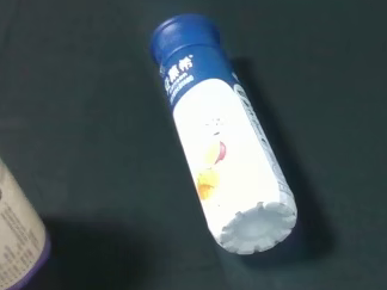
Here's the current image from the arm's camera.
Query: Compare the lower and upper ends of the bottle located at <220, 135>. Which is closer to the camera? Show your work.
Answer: Ends: upper <175, 16>; lower <264, 250>
Axis, lower to upper (right, down, forward): x=-0.23, y=-0.70, z=0.67
Result: The lower end
